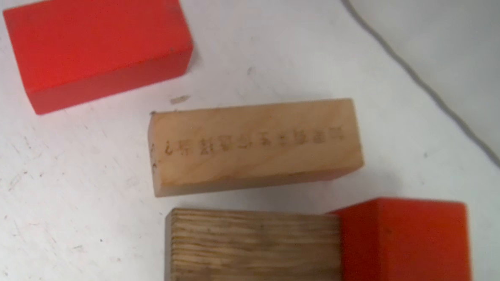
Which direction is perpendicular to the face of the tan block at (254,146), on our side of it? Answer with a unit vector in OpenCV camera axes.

(0.42, -0.39, -0.82)

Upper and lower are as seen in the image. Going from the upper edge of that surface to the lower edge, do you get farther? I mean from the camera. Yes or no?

No.

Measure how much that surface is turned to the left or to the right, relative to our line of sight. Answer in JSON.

{"direction": "right", "degrees": 28}

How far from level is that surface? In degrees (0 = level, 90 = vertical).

1 degree.

